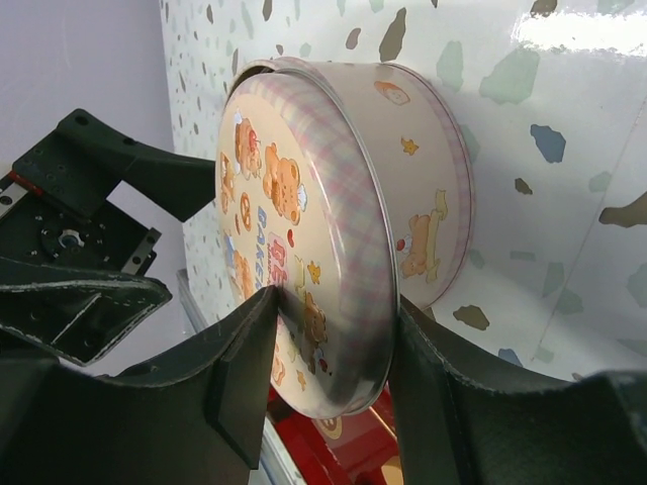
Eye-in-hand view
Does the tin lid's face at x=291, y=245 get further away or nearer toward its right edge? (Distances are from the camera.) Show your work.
Normal (right, down, forward): [-0.84, 0.19, -0.50]
Result: Nearer.
